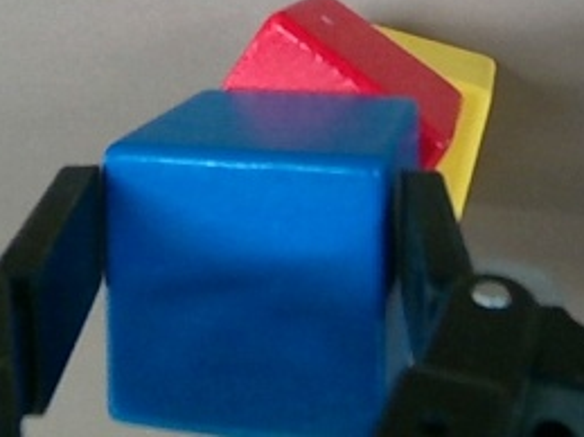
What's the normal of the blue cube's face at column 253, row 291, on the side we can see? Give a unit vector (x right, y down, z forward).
x=-0.20, y=0.30, z=-0.93
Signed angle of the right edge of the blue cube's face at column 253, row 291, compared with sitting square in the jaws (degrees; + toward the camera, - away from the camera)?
11
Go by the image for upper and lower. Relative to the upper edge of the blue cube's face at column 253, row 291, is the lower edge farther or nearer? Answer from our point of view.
farther
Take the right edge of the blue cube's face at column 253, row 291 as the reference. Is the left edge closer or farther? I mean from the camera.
farther
